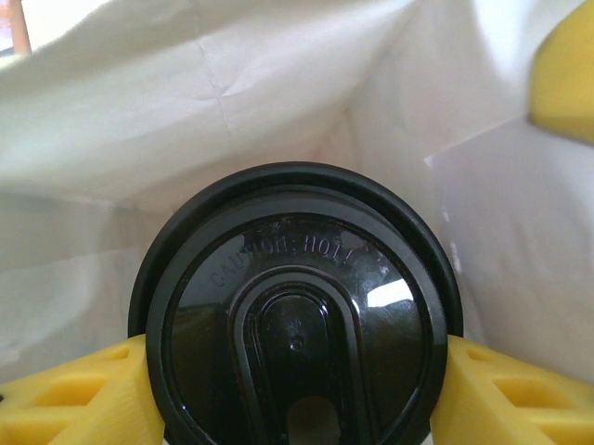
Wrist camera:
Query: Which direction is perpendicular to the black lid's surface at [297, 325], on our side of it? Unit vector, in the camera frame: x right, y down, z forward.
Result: (0.04, -0.03, -1.00)
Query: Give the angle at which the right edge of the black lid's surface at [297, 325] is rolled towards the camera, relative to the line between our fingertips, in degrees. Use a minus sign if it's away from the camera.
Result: -3
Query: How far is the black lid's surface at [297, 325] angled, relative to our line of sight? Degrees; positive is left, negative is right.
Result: -2
